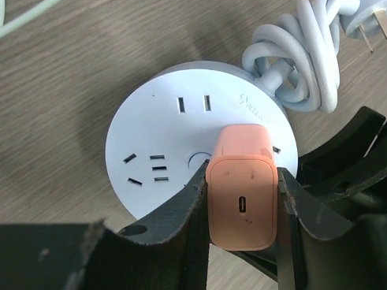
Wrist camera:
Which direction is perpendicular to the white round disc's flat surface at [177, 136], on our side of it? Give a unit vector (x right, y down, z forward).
x=-0.12, y=0.33, z=-0.94
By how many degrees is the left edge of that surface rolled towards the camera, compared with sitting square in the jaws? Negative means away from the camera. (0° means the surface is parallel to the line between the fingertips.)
3
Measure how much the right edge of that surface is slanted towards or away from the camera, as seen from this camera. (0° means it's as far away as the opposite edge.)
Towards the camera by 10 degrees
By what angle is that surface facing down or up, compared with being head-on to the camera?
Down by 18 degrees
